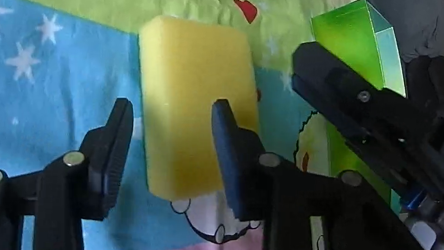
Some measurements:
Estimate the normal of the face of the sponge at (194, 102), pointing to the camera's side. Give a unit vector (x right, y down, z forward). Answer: x=0.63, y=-0.08, z=-0.78
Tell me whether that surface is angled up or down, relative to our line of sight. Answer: up
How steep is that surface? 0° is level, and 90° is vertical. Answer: 5°
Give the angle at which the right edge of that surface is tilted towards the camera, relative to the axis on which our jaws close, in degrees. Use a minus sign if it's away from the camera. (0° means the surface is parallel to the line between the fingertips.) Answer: -29
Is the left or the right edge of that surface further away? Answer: right
